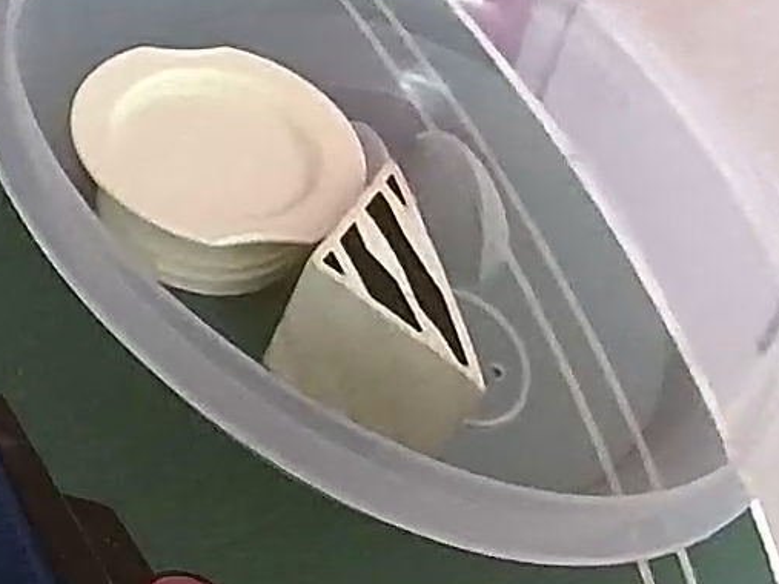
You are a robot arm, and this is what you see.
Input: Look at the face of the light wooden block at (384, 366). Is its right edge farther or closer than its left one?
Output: Closer.
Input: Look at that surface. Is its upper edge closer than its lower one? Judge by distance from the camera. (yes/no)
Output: Yes.
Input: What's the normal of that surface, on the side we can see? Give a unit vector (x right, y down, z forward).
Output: (-0.37, 0.43, -0.82)
